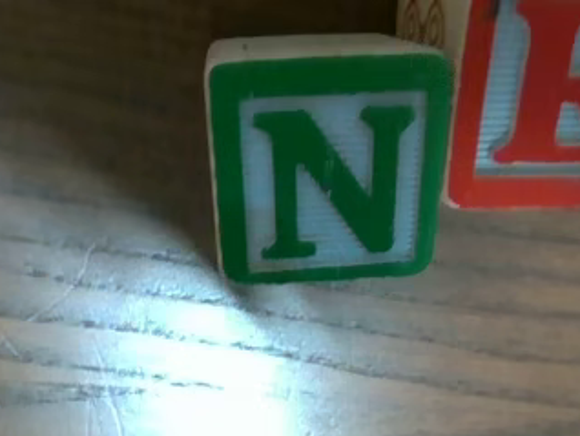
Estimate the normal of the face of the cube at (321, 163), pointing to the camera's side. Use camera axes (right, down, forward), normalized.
x=0.10, y=0.33, z=-0.94
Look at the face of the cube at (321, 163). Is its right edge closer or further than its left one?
further
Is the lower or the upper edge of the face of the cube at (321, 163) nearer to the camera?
the upper edge
